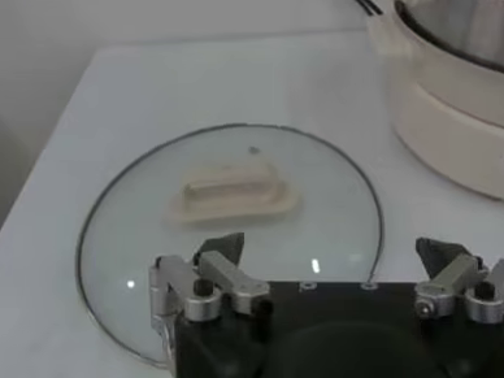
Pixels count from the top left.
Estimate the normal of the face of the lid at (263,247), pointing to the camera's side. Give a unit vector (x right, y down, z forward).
[-0.06, -0.69, -0.72]
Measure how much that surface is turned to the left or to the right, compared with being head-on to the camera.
to the left by 3 degrees
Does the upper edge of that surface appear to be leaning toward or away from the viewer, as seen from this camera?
away from the viewer
